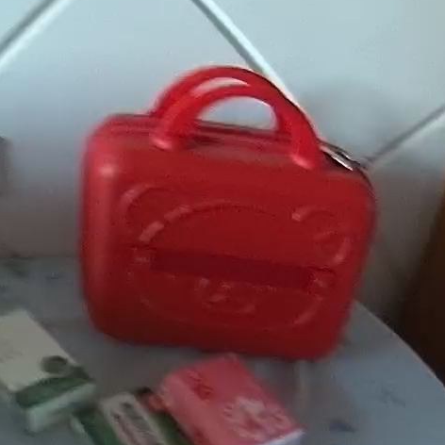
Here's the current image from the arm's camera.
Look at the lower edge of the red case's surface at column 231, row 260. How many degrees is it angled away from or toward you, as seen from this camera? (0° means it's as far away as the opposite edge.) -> 29° away from me.
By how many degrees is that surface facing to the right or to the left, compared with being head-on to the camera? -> 8° to the right.
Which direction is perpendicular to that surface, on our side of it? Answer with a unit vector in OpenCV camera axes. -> [0.12, 0.43, -0.89]
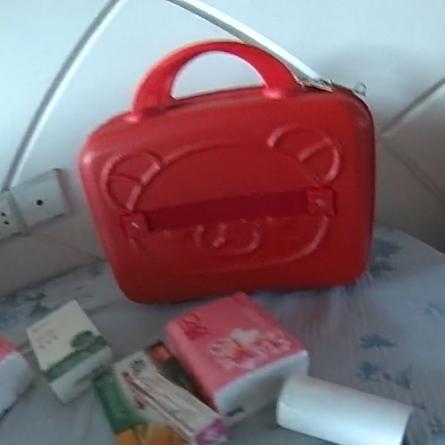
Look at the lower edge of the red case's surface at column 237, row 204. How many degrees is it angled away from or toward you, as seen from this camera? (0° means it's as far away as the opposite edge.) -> 20° away from me.
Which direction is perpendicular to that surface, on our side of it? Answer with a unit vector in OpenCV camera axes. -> [-0.12, 0.39, -0.91]
